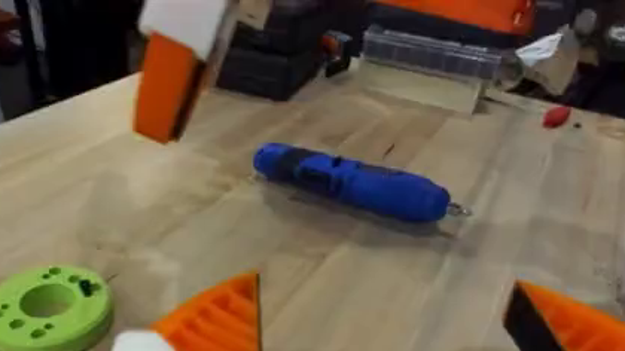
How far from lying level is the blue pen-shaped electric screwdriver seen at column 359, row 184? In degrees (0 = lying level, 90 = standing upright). 2°
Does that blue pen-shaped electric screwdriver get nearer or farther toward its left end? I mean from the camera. farther
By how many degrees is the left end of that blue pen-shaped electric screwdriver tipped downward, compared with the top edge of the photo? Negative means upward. -15
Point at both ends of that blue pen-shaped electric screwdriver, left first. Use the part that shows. column 254, row 156 and column 469, row 213
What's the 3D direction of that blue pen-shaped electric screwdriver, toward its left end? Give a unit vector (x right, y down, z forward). (-0.91, -0.25, 0.32)
